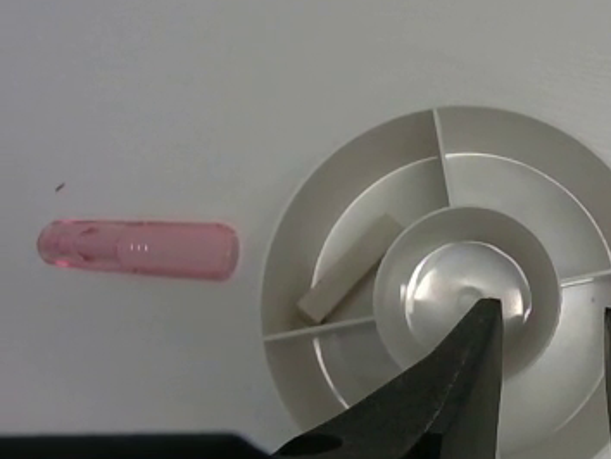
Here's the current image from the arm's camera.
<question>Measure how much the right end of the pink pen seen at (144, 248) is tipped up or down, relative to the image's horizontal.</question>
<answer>3 degrees down.</answer>
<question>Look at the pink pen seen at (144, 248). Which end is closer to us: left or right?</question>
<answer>The right end.</answer>
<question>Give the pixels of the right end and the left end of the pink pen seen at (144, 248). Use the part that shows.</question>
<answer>(239, 254) and (36, 242)</answer>
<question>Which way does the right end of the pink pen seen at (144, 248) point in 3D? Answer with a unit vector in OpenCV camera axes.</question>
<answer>(0.97, 0.07, -0.24)</answer>
